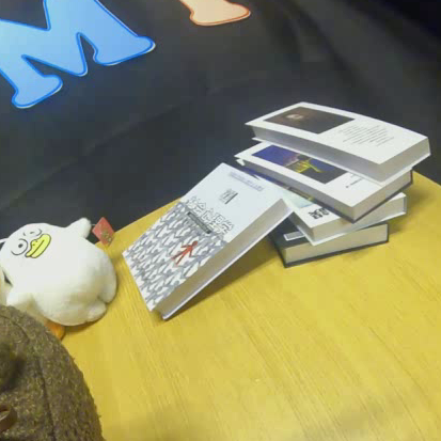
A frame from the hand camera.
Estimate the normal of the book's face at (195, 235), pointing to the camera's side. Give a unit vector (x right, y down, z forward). (-0.54, -0.61, -0.59)
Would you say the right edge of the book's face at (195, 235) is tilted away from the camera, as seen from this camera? No.
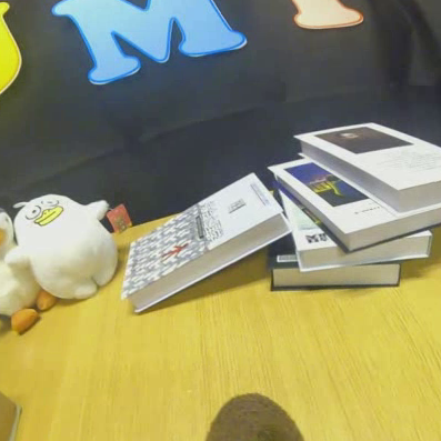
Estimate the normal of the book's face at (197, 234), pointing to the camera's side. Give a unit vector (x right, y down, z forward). (-0.52, -0.74, -0.42)
